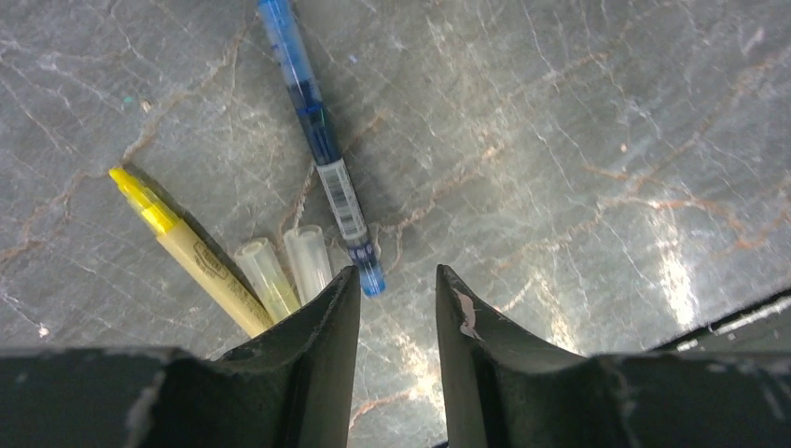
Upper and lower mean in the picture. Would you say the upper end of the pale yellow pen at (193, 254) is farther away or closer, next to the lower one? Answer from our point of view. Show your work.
Ends: upper (114, 167); lower (264, 332)
Axis, lower to upper (right, down, forward): (-0.49, -0.78, -0.39)
Result: closer
